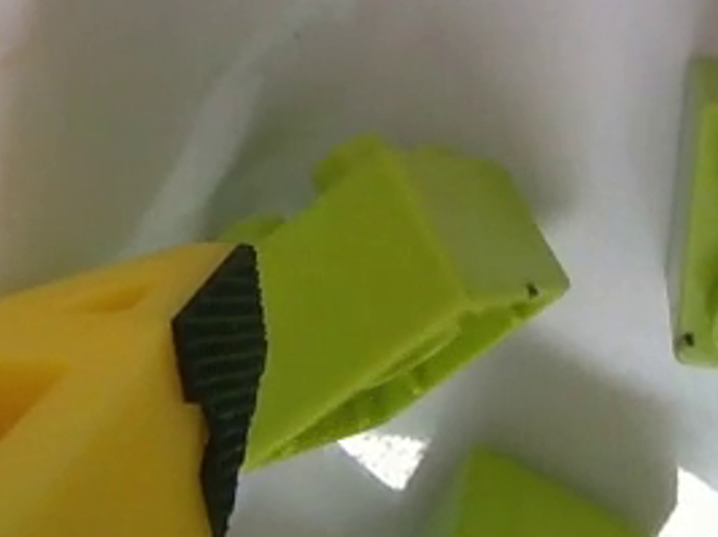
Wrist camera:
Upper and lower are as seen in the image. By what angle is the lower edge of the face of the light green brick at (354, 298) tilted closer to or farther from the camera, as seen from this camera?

Closer by 2°

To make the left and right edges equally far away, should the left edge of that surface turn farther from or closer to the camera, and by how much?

Turn it closer to the camera by 29°

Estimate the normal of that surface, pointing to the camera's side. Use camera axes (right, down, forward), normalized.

[-0.48, -0.05, -0.87]

